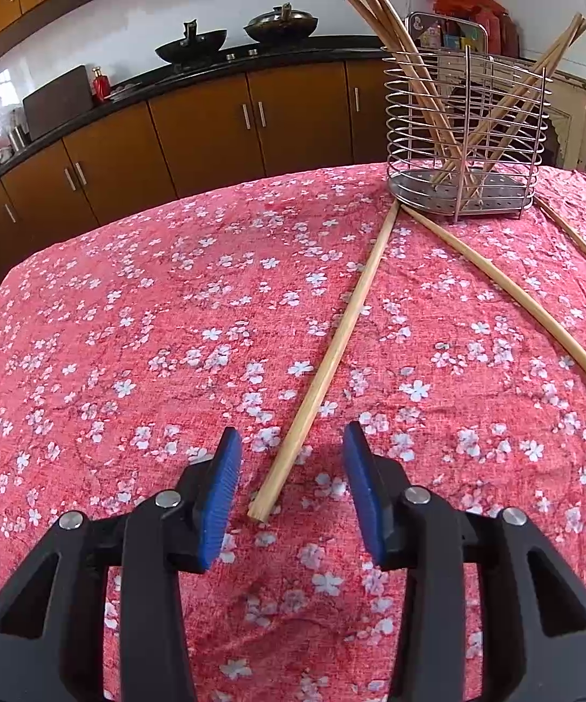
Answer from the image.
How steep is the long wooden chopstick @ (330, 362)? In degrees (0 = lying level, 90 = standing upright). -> 1°.
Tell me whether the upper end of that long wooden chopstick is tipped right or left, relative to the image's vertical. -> Right.
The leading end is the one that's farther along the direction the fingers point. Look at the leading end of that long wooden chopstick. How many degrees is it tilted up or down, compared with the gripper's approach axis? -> 39° up.
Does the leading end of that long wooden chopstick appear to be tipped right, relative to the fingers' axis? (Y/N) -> Y
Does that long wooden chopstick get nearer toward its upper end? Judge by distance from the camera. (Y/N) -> N
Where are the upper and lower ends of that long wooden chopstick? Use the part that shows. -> (397, 201) and (255, 519)
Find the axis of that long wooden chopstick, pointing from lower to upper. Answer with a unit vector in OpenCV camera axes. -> [0.40, -0.74, 0.54]
